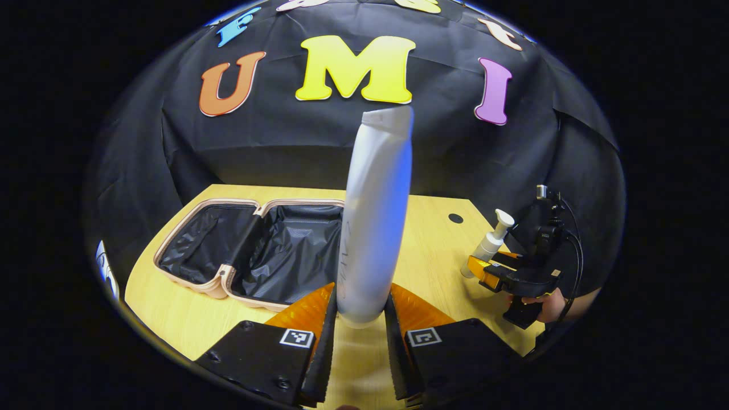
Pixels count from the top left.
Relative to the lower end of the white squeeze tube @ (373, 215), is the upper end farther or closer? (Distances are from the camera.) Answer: Closer.
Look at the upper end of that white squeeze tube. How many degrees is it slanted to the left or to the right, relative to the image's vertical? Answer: Right by 8 deg.
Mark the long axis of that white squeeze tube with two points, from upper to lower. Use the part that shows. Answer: (387, 103) and (355, 327)
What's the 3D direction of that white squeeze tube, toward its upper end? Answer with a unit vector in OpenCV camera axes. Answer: x=0.10, y=-0.96, z=-0.25
